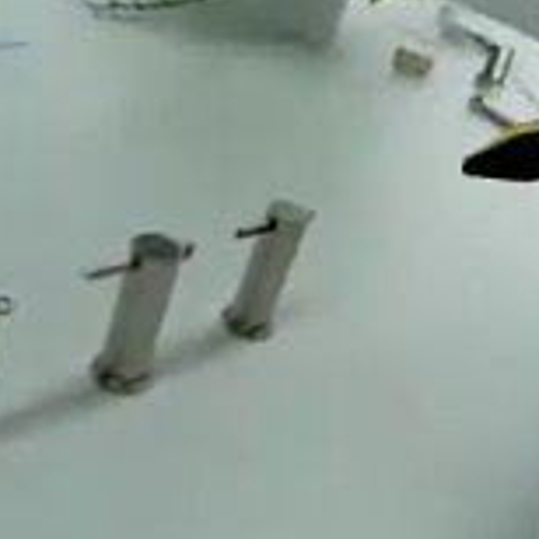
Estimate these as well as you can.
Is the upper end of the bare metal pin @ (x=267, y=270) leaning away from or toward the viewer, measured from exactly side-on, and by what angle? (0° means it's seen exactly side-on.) 26° toward
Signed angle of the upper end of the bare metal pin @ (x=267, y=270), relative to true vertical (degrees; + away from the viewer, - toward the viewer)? 3
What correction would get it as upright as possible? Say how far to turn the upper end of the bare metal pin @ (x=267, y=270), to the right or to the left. 0°
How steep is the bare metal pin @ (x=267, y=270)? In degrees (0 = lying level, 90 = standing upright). 87°
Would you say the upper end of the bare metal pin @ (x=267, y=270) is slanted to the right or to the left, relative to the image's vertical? right
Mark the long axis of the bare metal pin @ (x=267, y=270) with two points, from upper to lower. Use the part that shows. (x=291, y=202) and (x=241, y=337)
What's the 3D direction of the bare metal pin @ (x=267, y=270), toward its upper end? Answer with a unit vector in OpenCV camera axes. x=0.31, y=-0.84, z=-0.44
